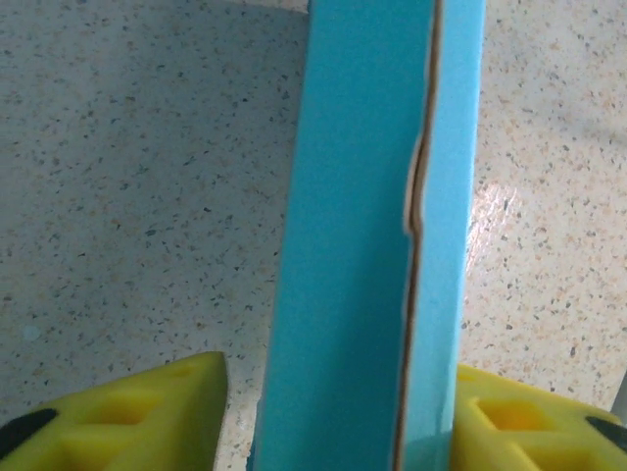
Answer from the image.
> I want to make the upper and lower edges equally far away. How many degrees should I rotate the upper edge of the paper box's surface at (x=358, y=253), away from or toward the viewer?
Turn it 4° toward the viewer
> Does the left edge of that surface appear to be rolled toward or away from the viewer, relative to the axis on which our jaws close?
Away from the viewer
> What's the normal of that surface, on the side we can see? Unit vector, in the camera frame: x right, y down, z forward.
x=-0.17, y=-0.11, z=-0.98
